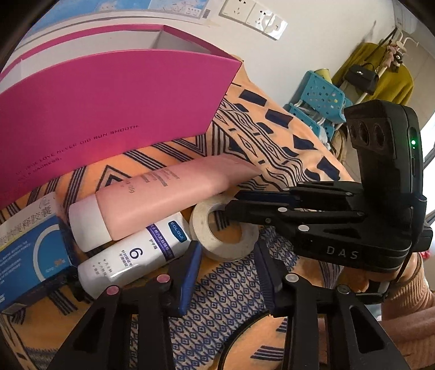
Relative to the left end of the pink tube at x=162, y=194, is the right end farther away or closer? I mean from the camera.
Farther away
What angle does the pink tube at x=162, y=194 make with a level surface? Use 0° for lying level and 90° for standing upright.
3°
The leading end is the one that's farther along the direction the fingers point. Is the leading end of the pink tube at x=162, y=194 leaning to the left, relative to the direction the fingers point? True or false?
False
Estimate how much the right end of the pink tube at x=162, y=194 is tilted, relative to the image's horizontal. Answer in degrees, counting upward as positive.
21
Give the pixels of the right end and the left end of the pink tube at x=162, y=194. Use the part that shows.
x=256, y=161 and x=72, y=232
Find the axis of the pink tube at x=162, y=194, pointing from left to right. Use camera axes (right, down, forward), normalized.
(0.73, -0.29, 0.62)
